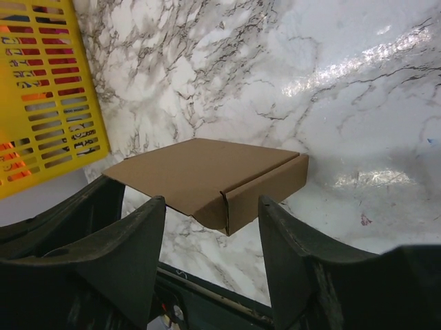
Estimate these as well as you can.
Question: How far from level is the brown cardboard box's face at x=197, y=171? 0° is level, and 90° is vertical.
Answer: 87 degrees

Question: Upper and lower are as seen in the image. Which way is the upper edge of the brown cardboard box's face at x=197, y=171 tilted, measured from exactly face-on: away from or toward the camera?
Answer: away

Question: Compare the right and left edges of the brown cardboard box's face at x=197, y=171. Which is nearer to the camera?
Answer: right

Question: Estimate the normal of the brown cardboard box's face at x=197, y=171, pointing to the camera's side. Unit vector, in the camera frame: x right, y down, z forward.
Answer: x=-0.16, y=-0.93, z=-0.33

